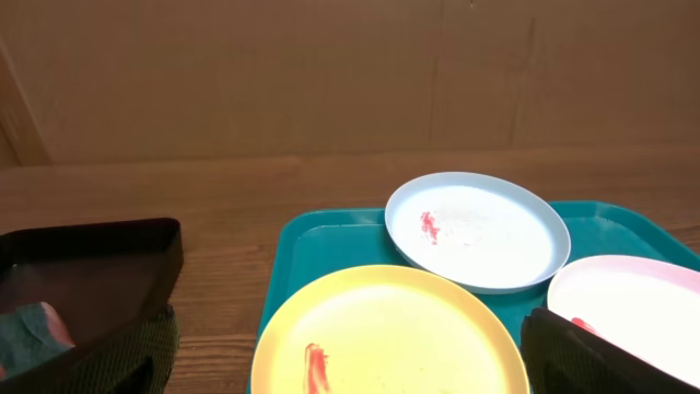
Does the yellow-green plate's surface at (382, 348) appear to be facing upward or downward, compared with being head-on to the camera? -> upward
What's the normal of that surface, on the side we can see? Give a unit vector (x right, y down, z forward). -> [-0.03, -0.85, -0.52]
